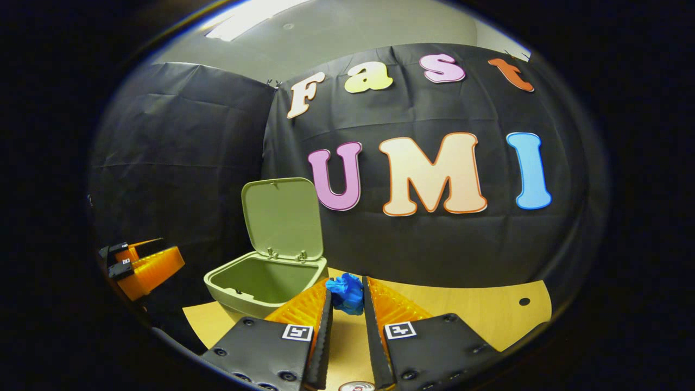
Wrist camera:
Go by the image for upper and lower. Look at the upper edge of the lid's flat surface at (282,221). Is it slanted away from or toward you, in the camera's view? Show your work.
Normal (right, down, forward): (-0.14, 0.15, -0.98)
Result: toward
